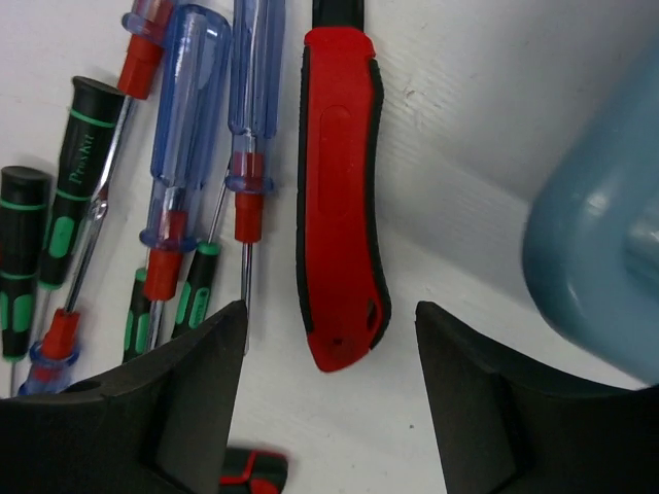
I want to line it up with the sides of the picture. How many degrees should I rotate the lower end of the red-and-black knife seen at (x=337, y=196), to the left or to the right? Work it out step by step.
Ends: lower (x=338, y=372); upper (x=337, y=0)
Result: 0°
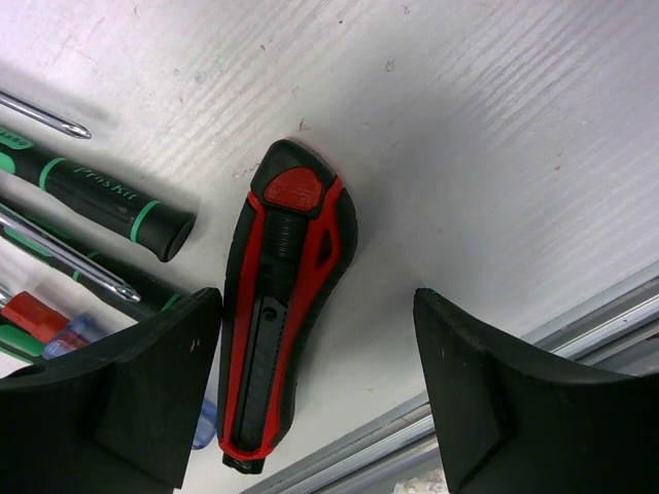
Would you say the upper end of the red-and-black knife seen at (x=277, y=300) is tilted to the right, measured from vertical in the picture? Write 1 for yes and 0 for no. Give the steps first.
Ends: upper (x=310, y=145); lower (x=241, y=472)
Result: 1
